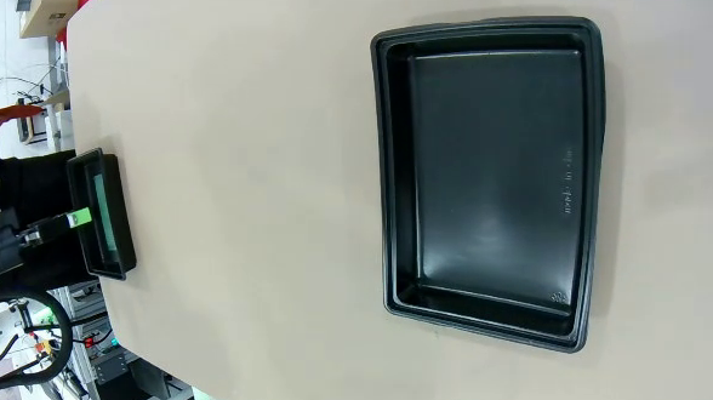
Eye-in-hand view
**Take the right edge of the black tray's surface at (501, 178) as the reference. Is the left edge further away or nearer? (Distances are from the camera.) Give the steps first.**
Normal (right, down, forward): [-0.54, 0.16, -0.83]
Result: Further away.

